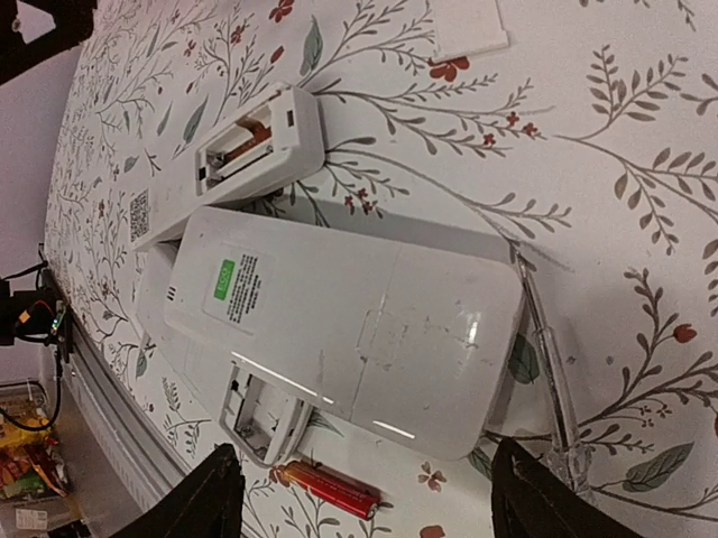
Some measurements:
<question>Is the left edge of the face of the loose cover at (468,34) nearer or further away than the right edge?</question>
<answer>further away</answer>
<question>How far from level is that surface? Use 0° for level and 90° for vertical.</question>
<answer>2 deg</answer>
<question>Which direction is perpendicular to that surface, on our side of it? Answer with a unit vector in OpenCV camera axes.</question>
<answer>[-0.54, -0.03, -0.84]</answer>
